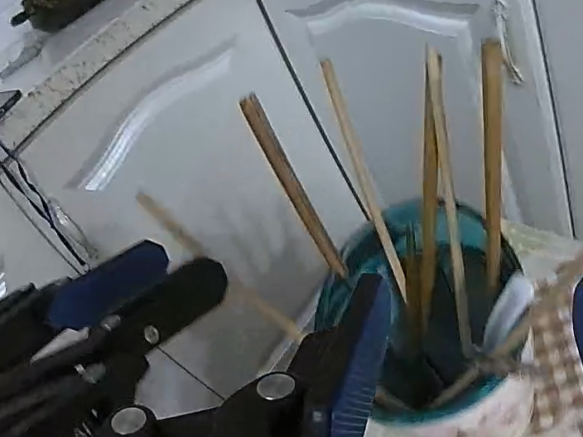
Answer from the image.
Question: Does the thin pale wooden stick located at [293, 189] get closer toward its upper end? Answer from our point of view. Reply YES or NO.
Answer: YES

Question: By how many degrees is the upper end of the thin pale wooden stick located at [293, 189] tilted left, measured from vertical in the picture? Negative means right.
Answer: 28

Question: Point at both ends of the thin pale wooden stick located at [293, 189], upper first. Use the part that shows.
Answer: [246, 97] and [344, 278]

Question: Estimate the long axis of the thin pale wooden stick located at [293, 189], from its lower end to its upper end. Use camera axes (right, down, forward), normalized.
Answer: x=-0.49, y=-0.85, z=-0.20

